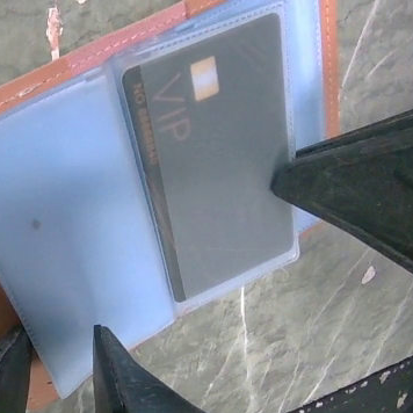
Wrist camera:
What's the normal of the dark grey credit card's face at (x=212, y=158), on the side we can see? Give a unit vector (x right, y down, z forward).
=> [0.60, 0.26, -0.76]
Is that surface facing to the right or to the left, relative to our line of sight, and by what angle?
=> To the right by 38°
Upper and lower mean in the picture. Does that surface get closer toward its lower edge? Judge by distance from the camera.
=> No
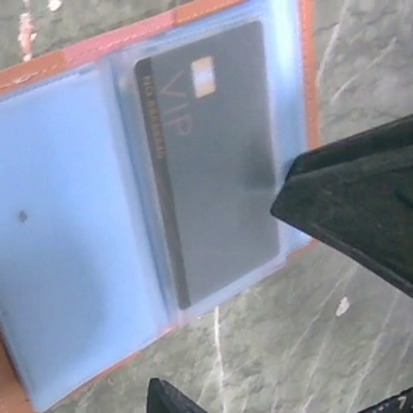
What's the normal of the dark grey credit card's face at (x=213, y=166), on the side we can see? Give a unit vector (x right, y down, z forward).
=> [0.69, 0.13, -0.71]
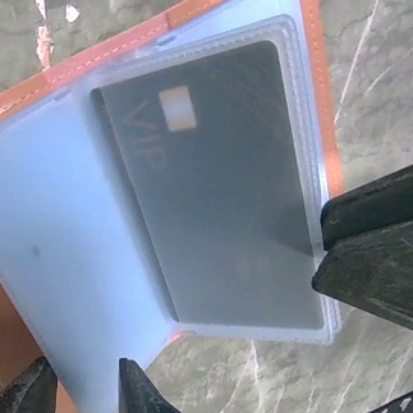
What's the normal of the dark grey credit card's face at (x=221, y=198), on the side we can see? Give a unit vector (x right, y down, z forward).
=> [-0.47, 0.43, -0.77]
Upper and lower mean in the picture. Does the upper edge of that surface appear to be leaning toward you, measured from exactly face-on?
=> Yes
